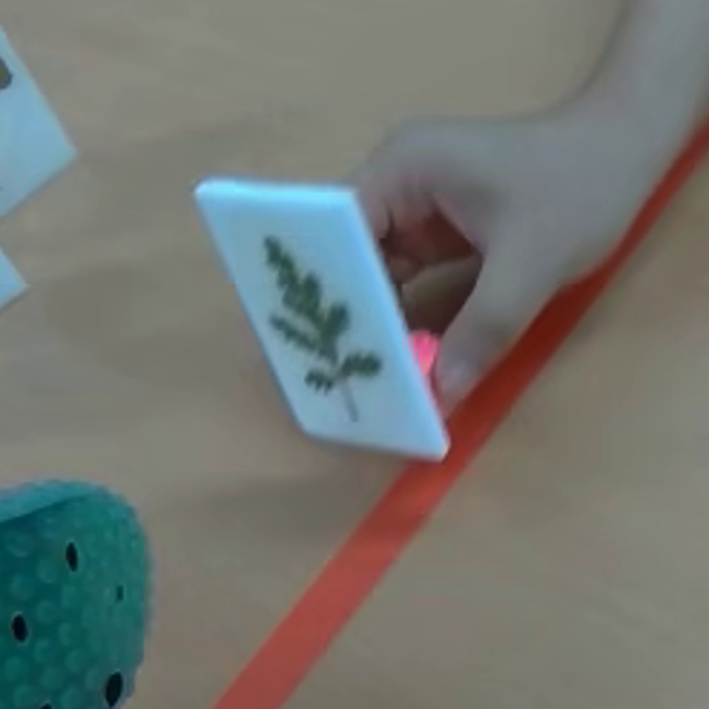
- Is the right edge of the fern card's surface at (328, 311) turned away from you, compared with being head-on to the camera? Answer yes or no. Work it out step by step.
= Normal (right, down, forward): [-0.52, 0.55, -0.65]
Result: no
